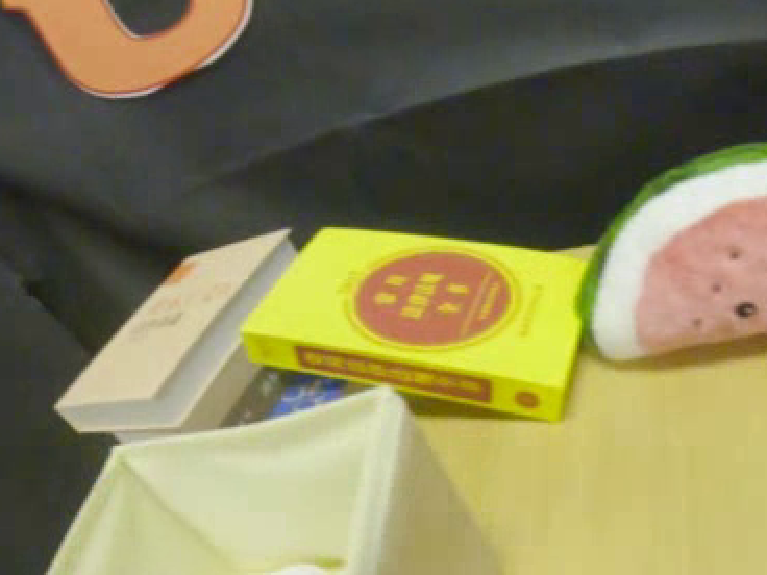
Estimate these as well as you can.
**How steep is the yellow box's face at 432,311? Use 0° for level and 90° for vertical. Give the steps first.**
Normal (right, down, forward): (-0.12, -0.76, -0.63)
Up: (-0.37, -0.81, -0.45)
Result: 18°

